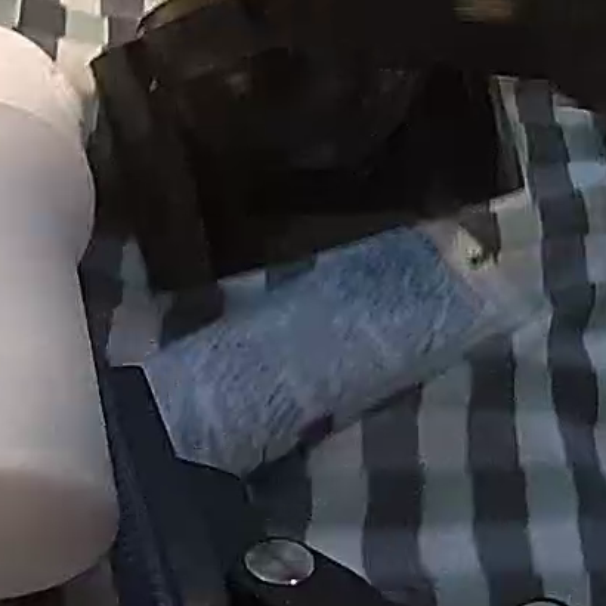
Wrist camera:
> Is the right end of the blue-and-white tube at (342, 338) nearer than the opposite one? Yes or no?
No
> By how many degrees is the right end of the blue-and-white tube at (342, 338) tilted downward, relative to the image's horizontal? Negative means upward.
-27
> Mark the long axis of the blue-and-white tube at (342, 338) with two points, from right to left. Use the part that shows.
(515, 244) and (163, 423)
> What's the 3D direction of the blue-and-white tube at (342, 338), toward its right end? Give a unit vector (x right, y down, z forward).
[0.81, -0.37, 0.45]
